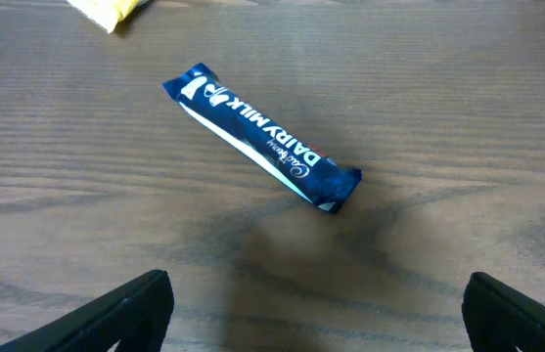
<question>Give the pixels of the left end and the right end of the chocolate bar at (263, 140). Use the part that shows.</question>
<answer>(171, 73) and (345, 201)</answer>
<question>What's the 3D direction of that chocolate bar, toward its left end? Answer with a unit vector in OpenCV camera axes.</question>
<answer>[-0.74, -0.57, 0.34]</answer>
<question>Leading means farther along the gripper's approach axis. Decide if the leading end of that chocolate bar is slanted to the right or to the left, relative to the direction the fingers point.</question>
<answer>Left</answer>
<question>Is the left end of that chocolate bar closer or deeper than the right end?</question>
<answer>Deeper</answer>
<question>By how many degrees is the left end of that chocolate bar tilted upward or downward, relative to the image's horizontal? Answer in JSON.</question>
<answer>{"direction": "up", "degrees": 36}</answer>
